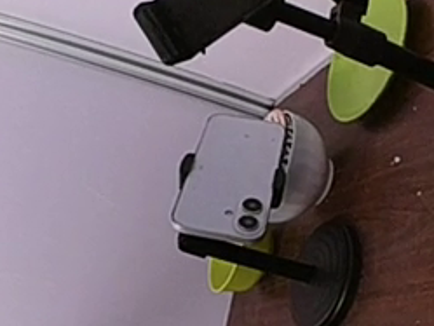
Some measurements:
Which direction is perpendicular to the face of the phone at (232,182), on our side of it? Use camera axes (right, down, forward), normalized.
x=0.04, y=-0.76, z=-0.65
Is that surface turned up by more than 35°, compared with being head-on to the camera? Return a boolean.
True
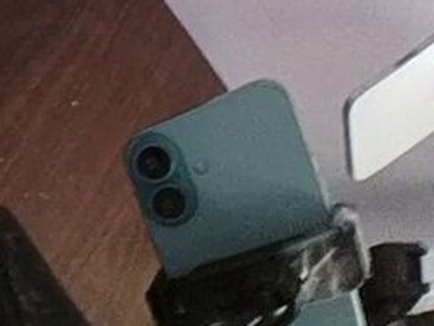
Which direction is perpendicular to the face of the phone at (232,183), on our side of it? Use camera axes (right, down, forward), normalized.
x=-0.12, y=0.24, z=-0.96
